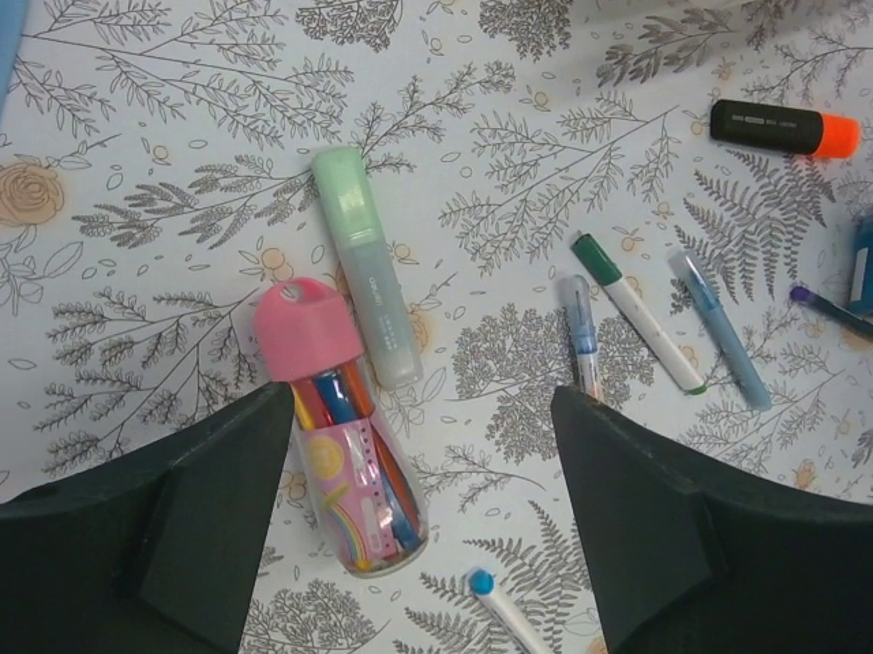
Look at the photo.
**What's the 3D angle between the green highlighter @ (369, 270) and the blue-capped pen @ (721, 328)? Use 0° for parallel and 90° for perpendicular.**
18°

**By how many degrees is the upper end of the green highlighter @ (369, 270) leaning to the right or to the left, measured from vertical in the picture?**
17° to the left

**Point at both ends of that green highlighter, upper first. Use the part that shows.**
(332, 149) and (403, 385)

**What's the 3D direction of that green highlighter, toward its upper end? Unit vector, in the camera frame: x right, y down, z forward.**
(-0.27, -0.95, -0.17)

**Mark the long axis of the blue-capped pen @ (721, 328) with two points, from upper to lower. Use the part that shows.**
(680, 252) and (764, 410)

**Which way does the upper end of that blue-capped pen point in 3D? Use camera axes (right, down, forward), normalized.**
(-0.55, -0.81, -0.21)

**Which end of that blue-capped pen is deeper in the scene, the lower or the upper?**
the lower end

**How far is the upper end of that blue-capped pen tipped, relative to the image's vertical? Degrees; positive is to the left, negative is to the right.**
28

